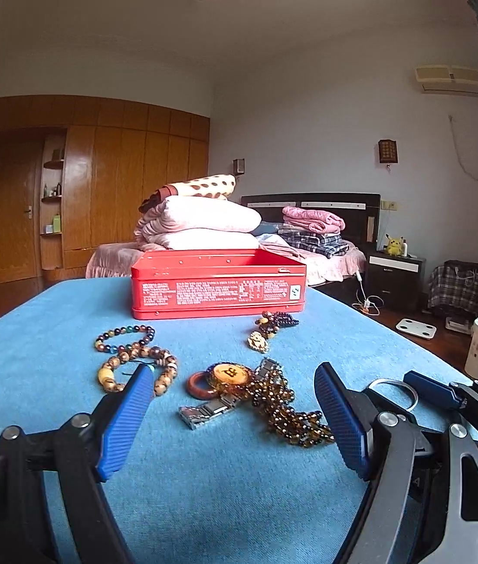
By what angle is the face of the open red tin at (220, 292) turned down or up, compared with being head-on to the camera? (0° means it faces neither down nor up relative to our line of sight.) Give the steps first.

Normal (right, down, forward): [0.24, 0.21, -0.95]
Result: 14 degrees down

